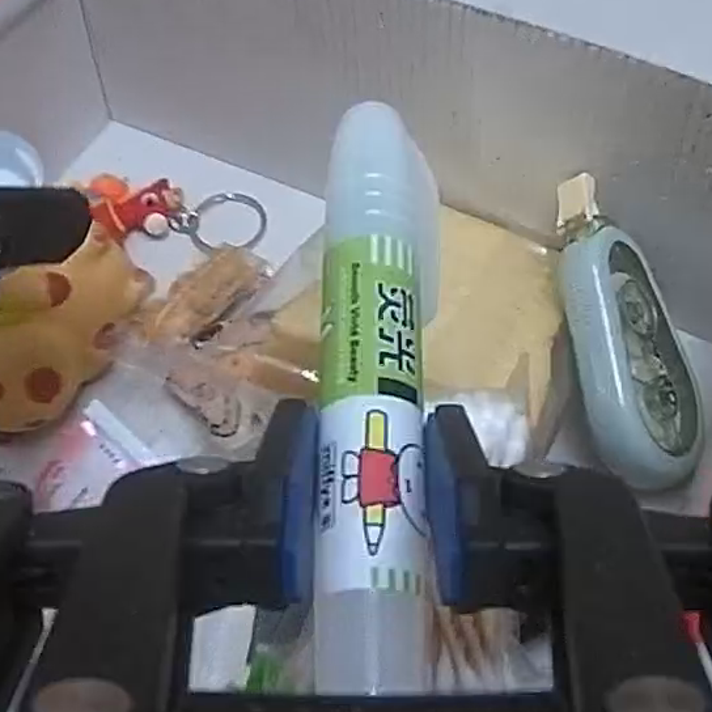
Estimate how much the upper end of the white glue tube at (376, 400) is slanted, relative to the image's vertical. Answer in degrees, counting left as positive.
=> -2
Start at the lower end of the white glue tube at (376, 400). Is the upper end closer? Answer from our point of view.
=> No.
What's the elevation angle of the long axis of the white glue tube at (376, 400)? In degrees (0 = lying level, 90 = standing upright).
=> 6°.
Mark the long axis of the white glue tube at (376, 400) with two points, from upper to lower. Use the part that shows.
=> (387, 102) and (365, 695)
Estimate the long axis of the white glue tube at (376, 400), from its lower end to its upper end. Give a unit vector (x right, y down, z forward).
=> (0.04, -0.78, 0.63)
